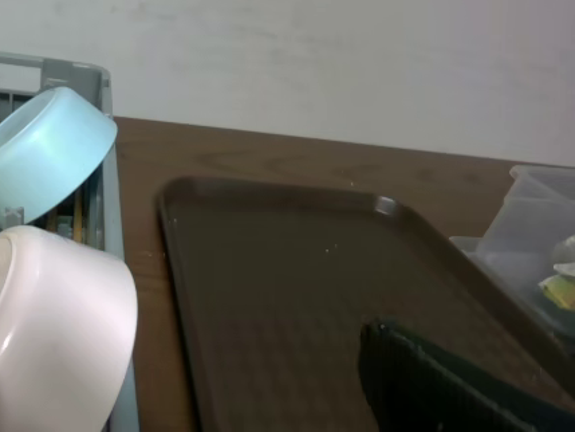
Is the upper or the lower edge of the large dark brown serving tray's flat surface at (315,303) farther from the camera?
the upper edge
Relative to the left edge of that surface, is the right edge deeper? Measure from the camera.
yes
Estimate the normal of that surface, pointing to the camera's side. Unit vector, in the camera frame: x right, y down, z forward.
x=0.33, y=-0.79, z=-0.52
